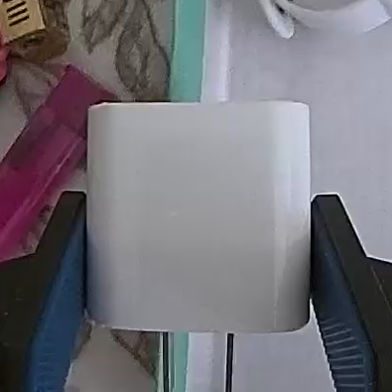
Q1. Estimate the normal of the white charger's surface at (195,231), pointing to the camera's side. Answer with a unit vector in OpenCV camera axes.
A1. (-0.04, 0.05, -1.00)

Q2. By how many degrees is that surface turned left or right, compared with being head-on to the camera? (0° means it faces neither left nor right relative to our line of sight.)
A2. left by 3 deg

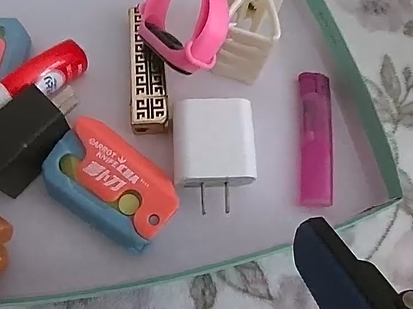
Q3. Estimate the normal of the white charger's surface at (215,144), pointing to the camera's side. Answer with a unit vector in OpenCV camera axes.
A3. (0.12, -0.26, -0.96)

